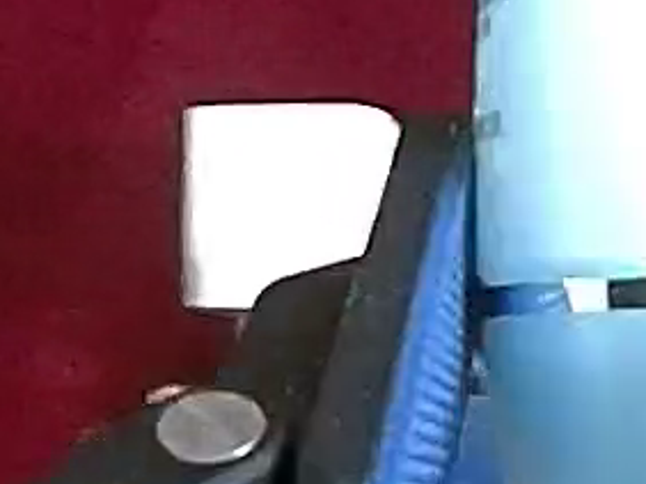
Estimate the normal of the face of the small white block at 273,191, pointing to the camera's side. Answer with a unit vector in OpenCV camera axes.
[-0.28, -0.15, -0.95]

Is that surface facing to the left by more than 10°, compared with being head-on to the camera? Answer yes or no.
Yes.

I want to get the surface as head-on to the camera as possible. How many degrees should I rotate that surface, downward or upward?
Turn it downward by 11°.

